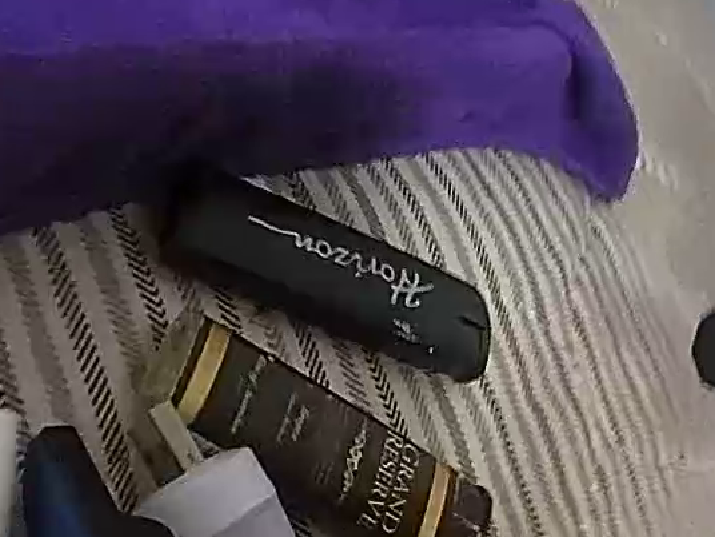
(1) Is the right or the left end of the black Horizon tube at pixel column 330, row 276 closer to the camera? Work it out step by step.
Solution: Ends: right column 493, row 350; left column 163, row 205
Axis, left to right (right, down, forward): x=0.82, y=0.35, z=0.46
Result: left
